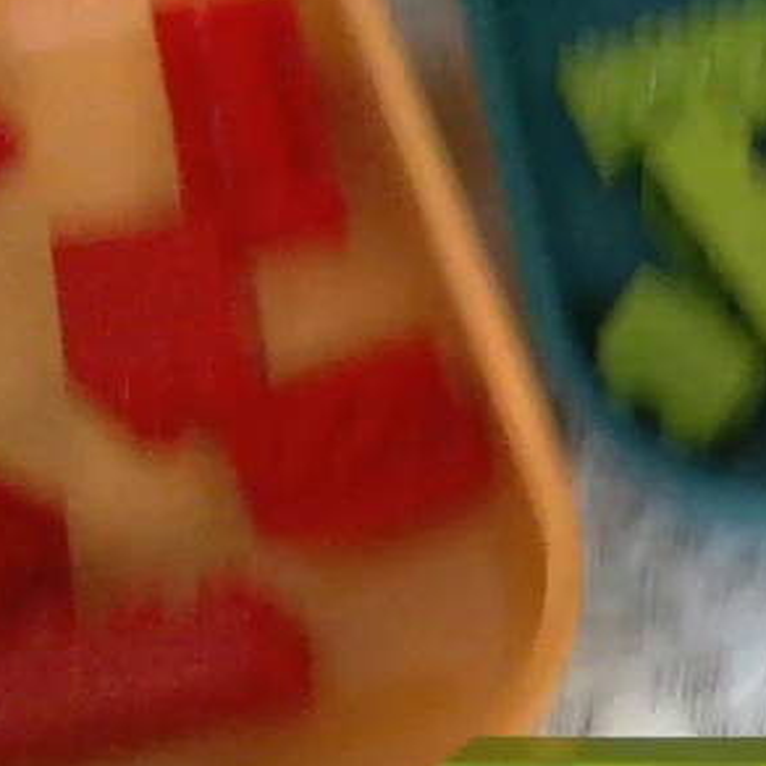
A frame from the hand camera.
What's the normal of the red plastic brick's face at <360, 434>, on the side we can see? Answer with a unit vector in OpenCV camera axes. [-0.21, -0.29, -0.93]
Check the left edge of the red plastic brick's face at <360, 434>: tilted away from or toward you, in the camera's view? Away
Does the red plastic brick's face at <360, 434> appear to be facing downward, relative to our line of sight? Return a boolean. False
